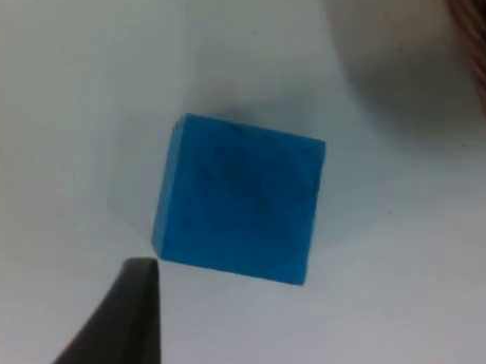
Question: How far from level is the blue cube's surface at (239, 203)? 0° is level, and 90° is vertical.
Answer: 1 degree

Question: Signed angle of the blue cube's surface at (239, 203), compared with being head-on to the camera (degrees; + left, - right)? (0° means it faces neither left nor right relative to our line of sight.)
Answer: -10

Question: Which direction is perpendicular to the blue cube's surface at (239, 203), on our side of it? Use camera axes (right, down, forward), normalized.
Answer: [0.18, 0.00, -0.98]

